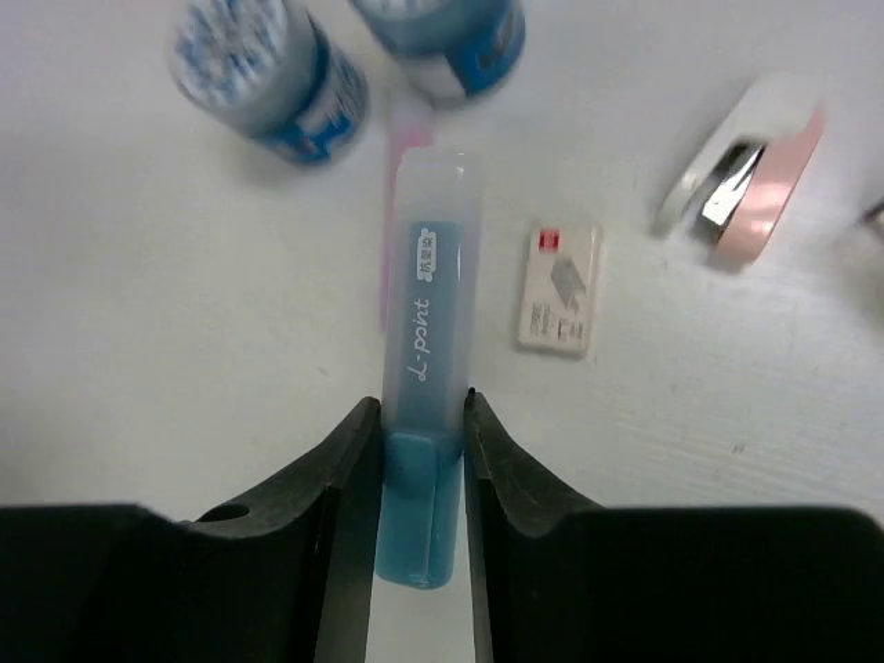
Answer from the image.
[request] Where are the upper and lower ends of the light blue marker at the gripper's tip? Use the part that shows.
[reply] 440,149 and 412,586
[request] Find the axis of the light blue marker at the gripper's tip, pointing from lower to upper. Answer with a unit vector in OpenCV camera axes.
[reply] (0.06, -1.00, 0.01)
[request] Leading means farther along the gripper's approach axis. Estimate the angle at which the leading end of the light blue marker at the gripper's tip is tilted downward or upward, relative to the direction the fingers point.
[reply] 40° upward
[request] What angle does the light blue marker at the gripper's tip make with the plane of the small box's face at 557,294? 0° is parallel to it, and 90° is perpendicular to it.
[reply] 2°
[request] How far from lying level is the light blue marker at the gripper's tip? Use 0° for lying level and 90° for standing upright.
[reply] 2°
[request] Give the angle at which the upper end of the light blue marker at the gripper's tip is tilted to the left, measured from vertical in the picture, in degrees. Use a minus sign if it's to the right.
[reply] -4
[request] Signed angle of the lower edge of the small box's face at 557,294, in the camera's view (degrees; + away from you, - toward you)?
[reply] -8
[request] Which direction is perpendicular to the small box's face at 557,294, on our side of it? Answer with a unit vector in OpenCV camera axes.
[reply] (-0.33, -0.07, -0.94)
